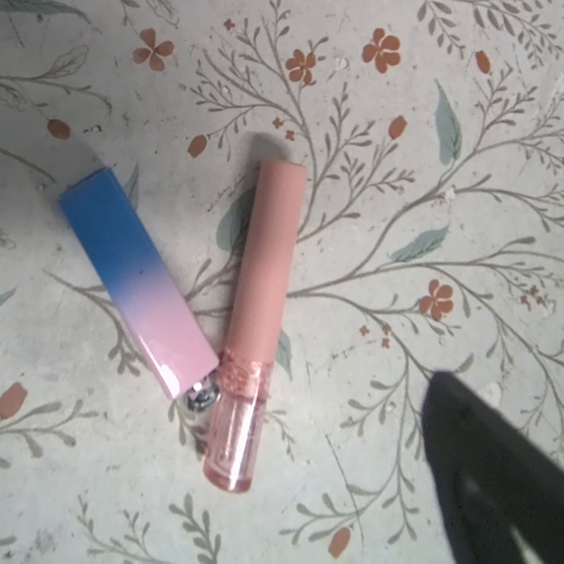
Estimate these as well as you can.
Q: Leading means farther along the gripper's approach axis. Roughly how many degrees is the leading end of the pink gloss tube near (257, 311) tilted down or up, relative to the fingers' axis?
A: Up by 59°.
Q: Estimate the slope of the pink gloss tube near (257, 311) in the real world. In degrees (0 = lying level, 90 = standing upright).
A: 1°.
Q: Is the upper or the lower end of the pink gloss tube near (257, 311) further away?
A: The lower end.
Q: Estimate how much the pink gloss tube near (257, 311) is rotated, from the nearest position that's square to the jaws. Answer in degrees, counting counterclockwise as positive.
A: -14
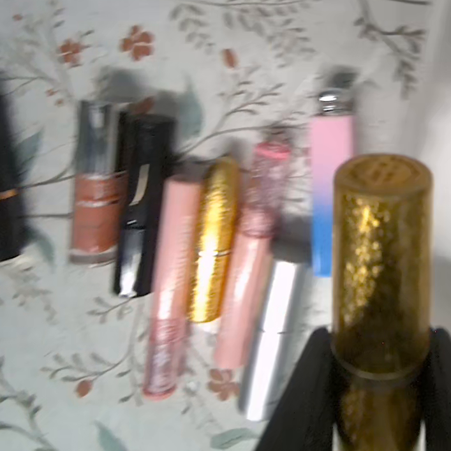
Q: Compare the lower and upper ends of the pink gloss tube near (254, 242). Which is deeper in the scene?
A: The lower end.
